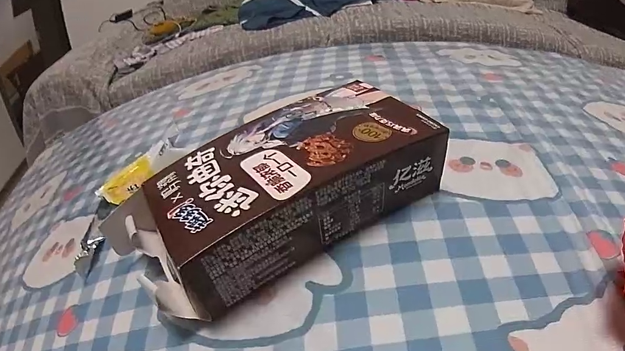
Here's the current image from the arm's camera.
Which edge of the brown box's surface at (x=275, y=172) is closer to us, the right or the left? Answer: The right edge
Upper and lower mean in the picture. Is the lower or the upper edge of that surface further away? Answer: The upper edge
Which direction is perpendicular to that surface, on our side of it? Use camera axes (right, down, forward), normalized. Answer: [-0.14, -0.79, -0.59]
